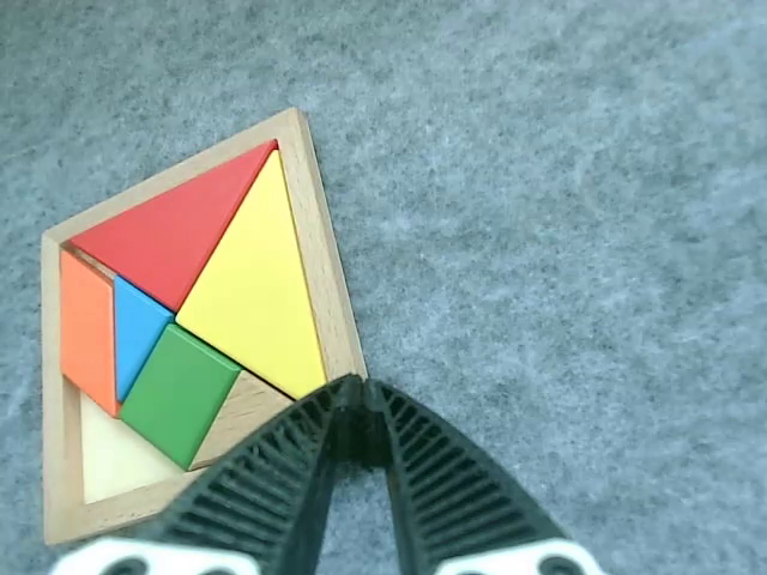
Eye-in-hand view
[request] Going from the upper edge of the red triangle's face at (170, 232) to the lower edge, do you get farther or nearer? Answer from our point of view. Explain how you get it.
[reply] Normal (right, down, forward): [-0.37, -0.29, -0.88]
Result: Nearer
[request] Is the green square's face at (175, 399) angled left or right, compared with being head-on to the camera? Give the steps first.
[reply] Normal (right, down, forward): [-0.39, -0.26, -0.88]
Result: Left
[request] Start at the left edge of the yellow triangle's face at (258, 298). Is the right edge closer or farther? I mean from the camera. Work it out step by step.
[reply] Normal (right, down, forward): [-0.35, -0.28, -0.89]
Result: Closer
